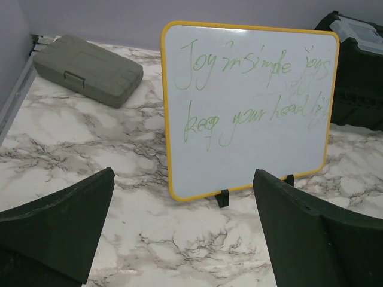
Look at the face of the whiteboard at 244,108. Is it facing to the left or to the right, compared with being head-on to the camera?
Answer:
Right.
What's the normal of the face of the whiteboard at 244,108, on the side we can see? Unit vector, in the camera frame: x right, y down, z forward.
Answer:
(0.36, 0.22, -0.91)
